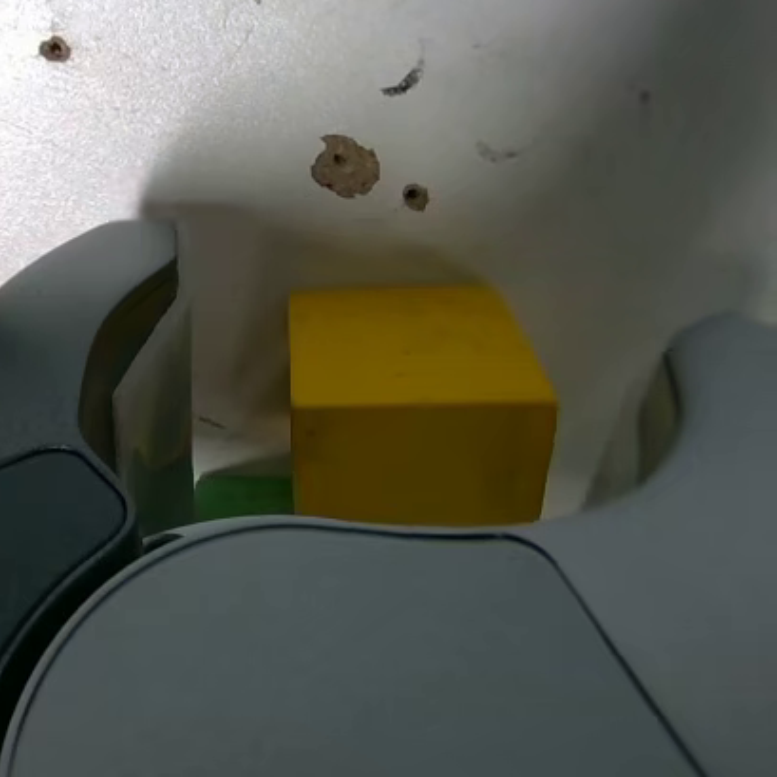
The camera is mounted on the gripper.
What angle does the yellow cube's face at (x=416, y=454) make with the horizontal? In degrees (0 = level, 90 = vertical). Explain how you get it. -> Normal (right, down, forward): x=0.15, y=0.43, z=-0.89
Up: x=0.13, y=0.56, z=-0.82
Result: 9°
